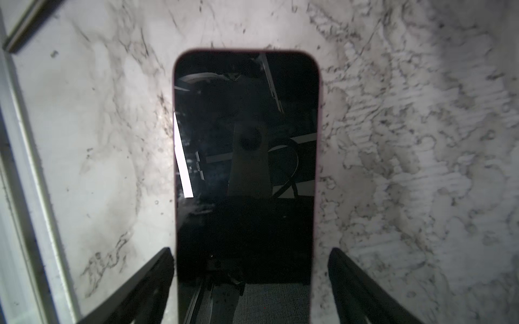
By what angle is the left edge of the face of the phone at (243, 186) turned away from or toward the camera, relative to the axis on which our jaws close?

0°

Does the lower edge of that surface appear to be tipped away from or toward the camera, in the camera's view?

away

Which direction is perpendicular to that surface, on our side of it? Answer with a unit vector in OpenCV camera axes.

(0.06, 0.09, -0.99)

